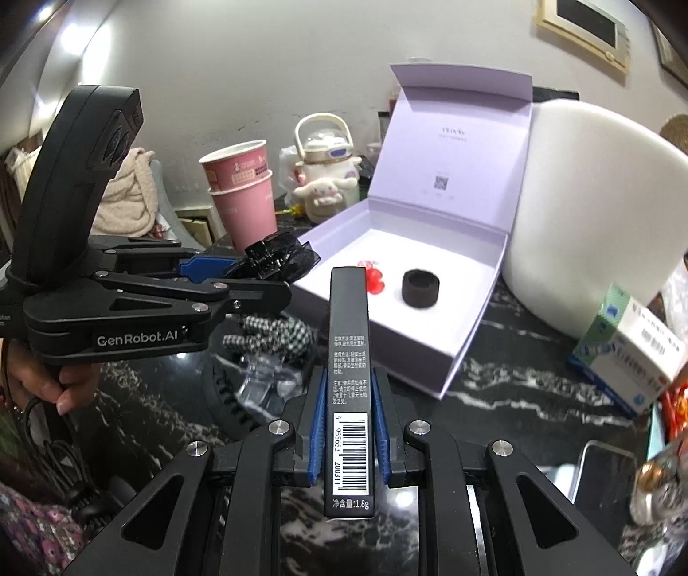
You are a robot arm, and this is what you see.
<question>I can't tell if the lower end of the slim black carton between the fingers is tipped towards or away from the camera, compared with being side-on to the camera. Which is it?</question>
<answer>Towards</answer>
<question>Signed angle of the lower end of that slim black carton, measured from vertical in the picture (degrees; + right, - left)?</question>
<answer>1</answer>
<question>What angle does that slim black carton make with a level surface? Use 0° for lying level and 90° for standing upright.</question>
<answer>10°</answer>
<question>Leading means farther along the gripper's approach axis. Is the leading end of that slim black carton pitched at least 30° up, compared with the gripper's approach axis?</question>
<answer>Yes</answer>
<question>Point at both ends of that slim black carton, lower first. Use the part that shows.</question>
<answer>x=350, y=518 and x=347, y=266</answer>
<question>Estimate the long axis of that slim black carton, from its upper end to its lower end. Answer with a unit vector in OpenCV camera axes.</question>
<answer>[0.00, 0.77, -0.64]</answer>
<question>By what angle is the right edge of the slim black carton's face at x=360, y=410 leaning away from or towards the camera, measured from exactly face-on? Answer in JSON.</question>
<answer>{"direction": "none", "degrees": 0}</answer>
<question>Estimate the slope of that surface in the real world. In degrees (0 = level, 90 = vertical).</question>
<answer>11°</answer>
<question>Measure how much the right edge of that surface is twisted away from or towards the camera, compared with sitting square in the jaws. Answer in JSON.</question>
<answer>{"direction": "towards", "degrees": 2}</answer>
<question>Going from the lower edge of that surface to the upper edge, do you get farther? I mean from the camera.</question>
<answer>Yes</answer>
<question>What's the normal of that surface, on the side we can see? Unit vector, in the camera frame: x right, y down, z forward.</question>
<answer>[-0.05, -0.63, -0.77]</answer>
